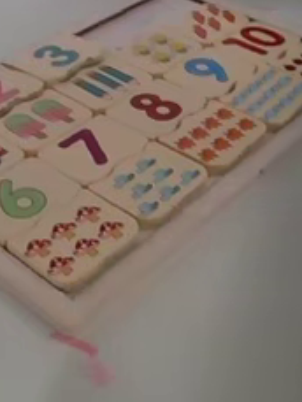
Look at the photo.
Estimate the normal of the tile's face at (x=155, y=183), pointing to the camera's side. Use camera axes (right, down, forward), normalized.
[0.03, -0.74, -0.67]
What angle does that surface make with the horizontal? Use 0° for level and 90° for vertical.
0 degrees
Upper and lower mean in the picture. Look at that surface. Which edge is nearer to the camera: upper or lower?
The lower edge
